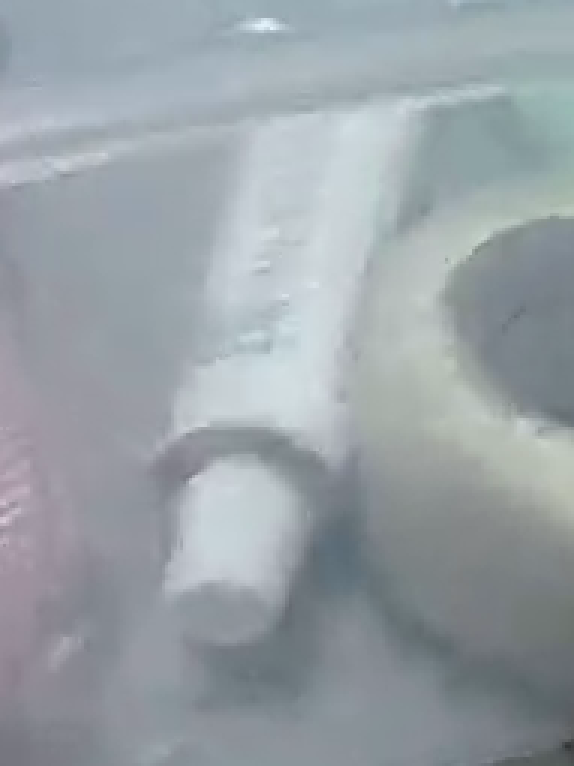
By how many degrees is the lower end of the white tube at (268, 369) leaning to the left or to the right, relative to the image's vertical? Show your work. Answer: Ends: lower (211, 649); upper (333, 90)
Result: 12 degrees to the left.
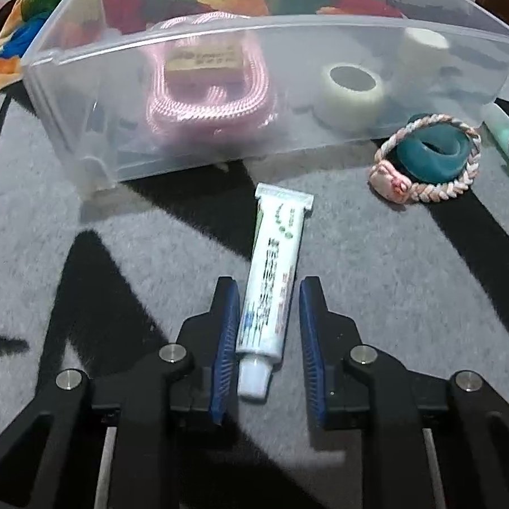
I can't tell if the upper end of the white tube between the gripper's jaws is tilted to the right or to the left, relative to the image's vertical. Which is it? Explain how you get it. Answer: Ends: upper (284, 187); lower (251, 401)
Result: To the right.
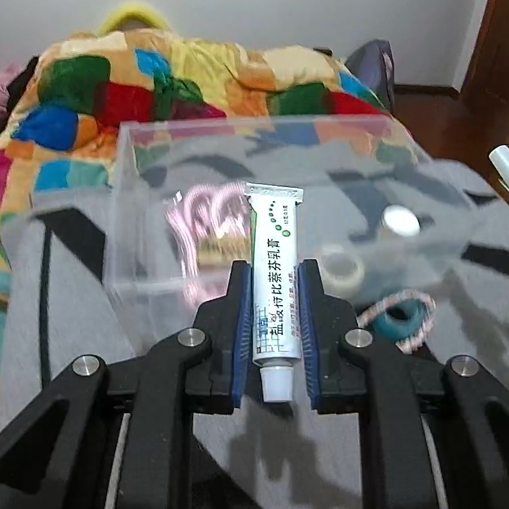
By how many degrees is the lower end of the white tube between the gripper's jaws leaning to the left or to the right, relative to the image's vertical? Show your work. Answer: Ends: lower (279, 402); upper (273, 183)
Result: 2 degrees to the right.
